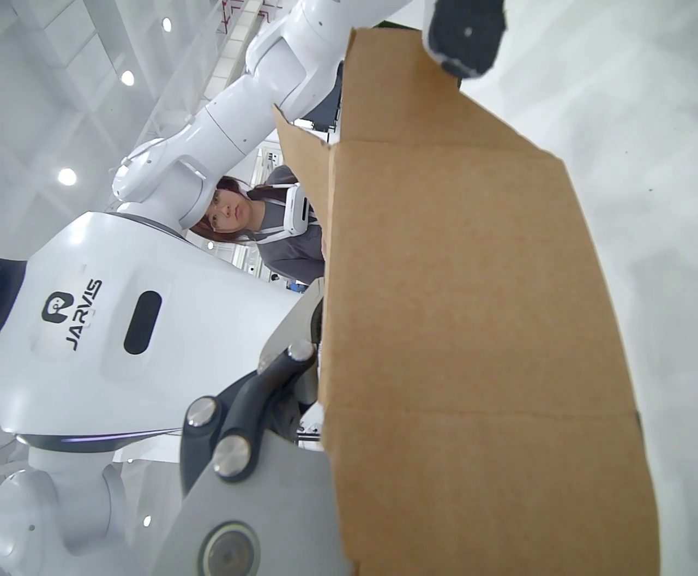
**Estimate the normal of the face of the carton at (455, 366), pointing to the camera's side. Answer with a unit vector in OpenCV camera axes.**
[-0.01, -0.36, -0.93]

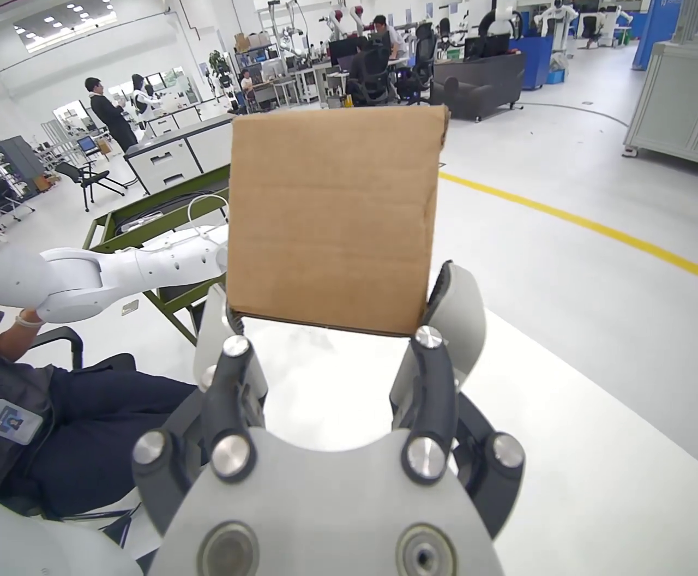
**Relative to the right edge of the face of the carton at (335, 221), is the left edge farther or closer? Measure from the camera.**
Farther.

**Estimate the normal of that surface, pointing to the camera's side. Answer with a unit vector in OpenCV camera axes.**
[-0.13, 0.13, -0.98]

